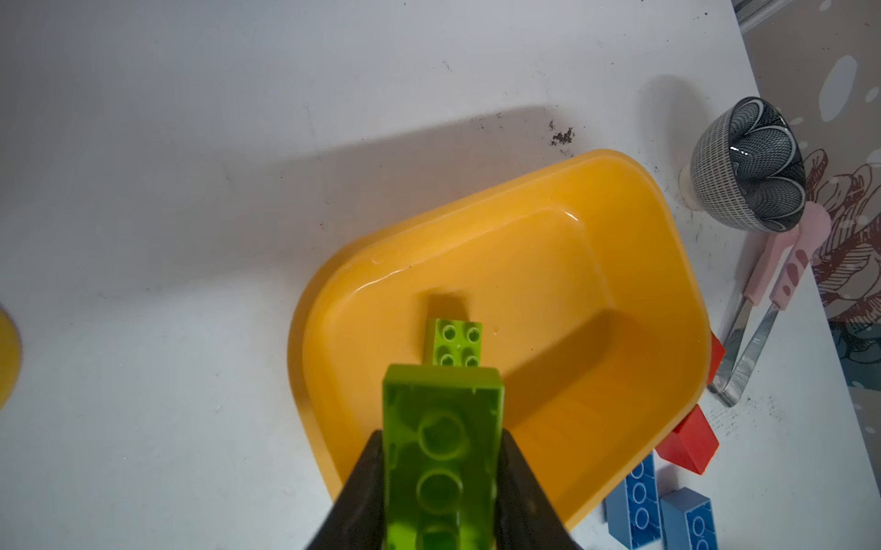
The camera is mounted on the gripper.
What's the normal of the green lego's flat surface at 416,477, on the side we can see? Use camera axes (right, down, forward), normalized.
(-0.01, 0.01, -1.00)
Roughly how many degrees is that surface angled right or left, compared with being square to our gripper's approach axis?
2° left
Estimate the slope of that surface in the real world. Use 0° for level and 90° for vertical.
21°
